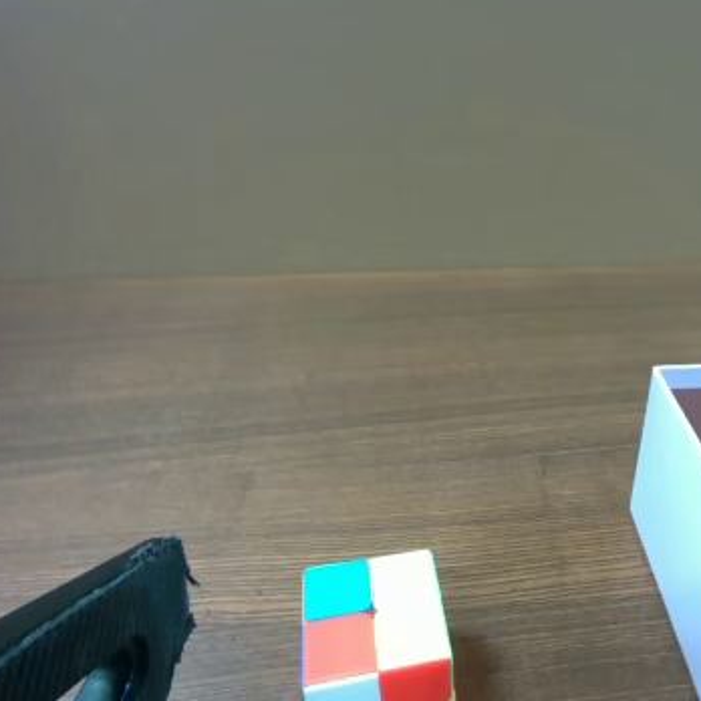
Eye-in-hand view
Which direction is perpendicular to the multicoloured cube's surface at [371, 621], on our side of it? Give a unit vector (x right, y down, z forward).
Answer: [-0.08, -0.86, -0.50]
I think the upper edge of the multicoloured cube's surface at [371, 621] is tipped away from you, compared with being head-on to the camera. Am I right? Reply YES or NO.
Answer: YES
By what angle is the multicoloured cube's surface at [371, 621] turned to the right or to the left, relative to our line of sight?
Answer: 7° to the left.
